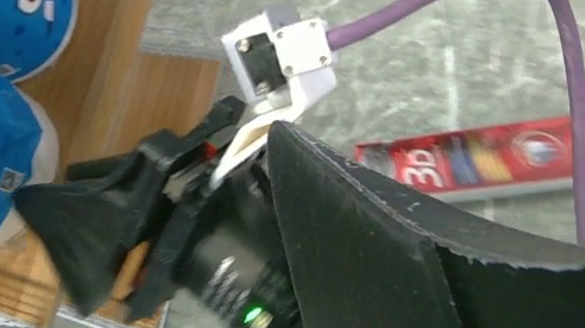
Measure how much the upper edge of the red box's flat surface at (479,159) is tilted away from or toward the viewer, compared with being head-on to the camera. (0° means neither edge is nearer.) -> 15 deg away
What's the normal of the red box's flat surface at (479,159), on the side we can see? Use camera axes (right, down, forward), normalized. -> x=-0.08, y=-0.23, z=-0.97
